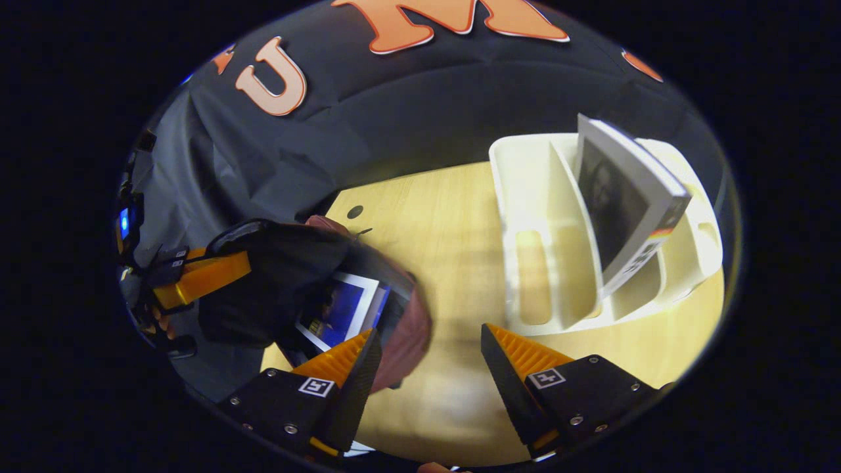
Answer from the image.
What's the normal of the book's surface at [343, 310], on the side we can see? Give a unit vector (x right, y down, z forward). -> (-0.37, -0.45, -0.81)
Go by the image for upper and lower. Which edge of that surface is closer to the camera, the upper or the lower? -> Lower
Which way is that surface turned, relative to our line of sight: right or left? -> Left
